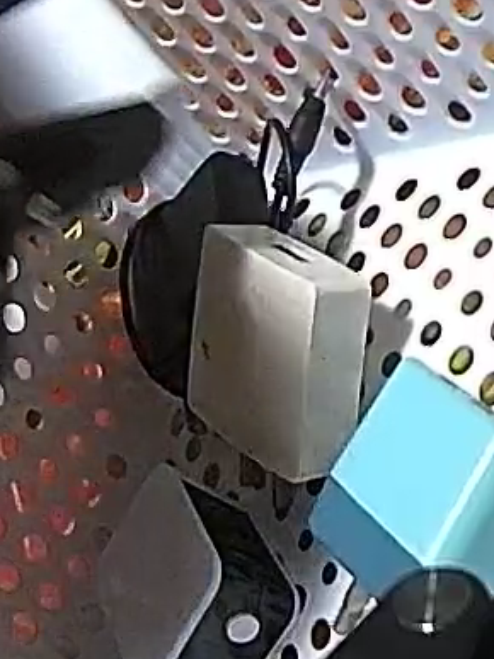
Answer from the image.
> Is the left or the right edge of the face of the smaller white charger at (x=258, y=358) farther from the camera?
left
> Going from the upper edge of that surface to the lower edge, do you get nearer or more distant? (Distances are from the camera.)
more distant
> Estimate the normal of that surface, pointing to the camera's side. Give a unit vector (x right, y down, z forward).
(-0.77, 0.08, -0.63)
